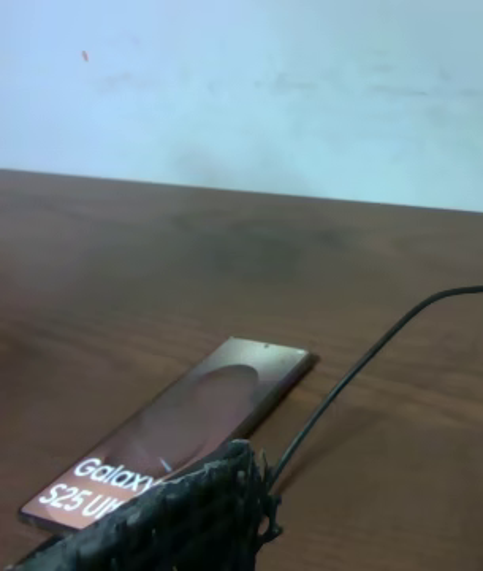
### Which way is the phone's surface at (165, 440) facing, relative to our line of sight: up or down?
up

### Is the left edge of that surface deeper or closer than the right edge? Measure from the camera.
deeper

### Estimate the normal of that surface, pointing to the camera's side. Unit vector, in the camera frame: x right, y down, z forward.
[-0.24, -0.86, -0.45]

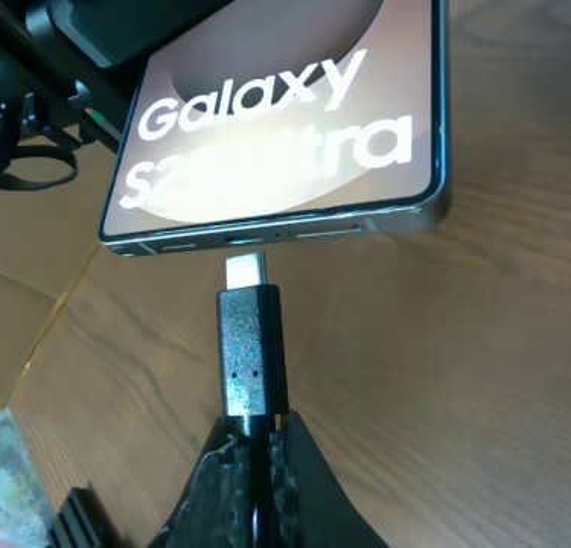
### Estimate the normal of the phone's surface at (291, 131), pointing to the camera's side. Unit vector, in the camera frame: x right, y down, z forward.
[-0.43, -0.35, -0.83]

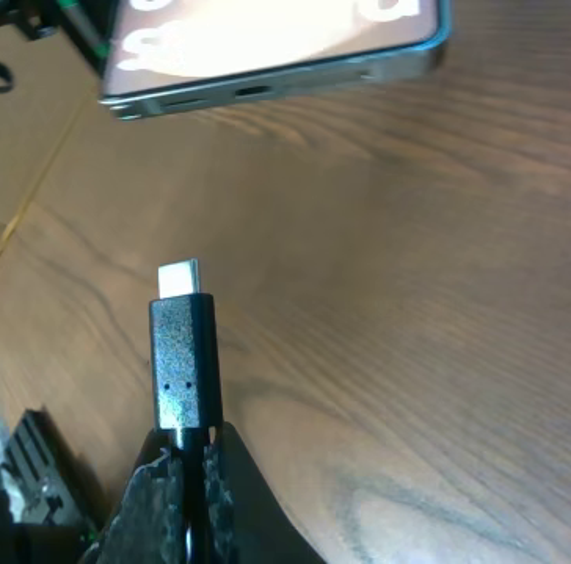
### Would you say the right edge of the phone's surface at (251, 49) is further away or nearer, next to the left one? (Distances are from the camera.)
nearer

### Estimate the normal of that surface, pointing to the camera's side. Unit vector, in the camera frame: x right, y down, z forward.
[-0.19, -0.29, -0.94]

